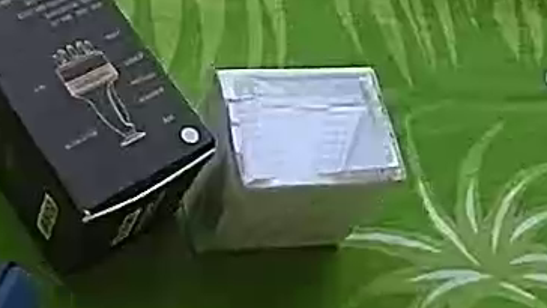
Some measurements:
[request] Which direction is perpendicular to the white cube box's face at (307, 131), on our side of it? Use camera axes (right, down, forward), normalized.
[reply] x=0.34, y=-0.44, z=-0.83
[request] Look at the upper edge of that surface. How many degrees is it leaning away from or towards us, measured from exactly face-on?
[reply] away by 30°
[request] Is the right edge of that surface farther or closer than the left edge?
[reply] farther
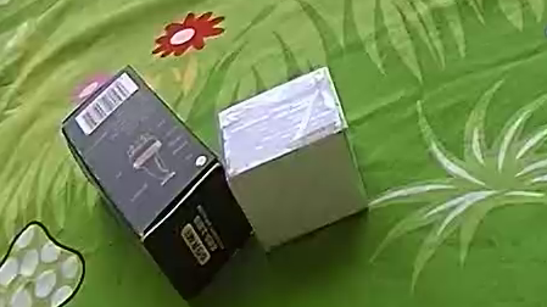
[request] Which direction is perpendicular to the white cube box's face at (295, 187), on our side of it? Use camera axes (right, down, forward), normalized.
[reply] x=0.17, y=0.65, z=-0.74
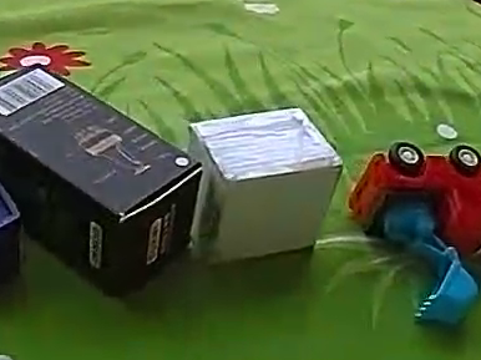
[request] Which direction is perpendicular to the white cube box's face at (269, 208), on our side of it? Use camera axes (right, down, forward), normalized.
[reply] x=0.41, y=0.61, z=-0.67
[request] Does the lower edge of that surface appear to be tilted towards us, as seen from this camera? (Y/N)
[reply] N
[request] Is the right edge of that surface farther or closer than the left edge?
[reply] farther
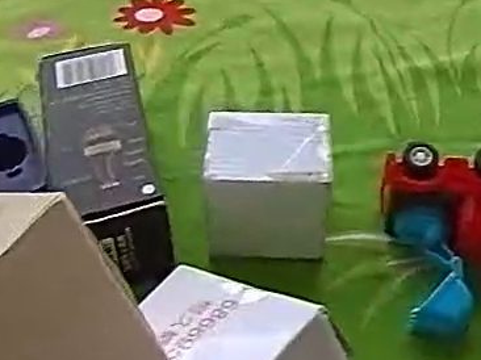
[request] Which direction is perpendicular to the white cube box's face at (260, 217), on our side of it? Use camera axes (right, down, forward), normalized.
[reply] x=-0.06, y=0.71, z=-0.71
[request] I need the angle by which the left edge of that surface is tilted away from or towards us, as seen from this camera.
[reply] away by 2°
